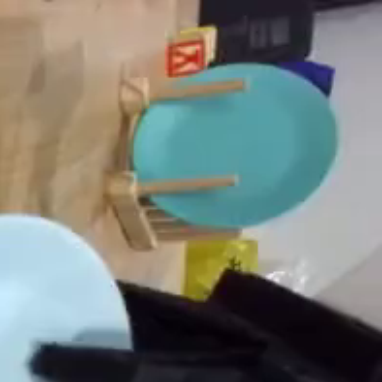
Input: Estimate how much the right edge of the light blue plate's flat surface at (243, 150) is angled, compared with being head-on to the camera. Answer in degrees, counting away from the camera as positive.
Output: 2
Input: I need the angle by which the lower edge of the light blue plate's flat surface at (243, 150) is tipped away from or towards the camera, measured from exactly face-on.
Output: towards by 23°
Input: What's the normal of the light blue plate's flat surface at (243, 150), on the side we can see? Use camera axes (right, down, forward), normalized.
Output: [-0.01, -0.36, -0.93]
